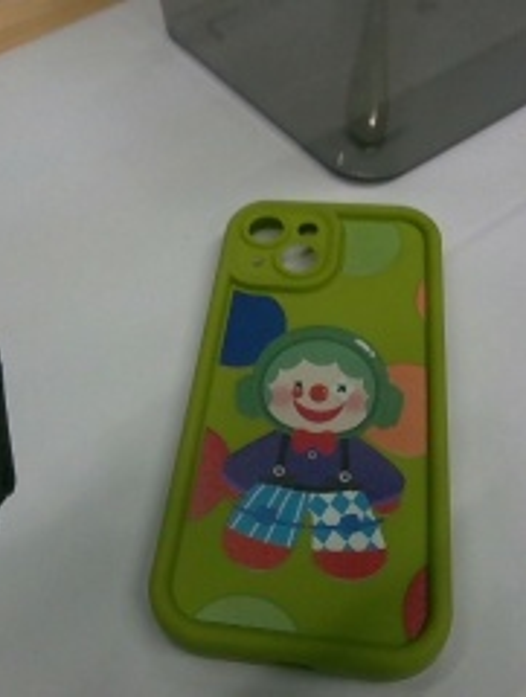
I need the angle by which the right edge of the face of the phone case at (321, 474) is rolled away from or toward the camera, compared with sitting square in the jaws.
Toward by 4°
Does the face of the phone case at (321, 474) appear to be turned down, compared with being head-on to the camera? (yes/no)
No
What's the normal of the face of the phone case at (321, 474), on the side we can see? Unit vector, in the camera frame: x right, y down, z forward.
[-0.07, -0.55, -0.83]
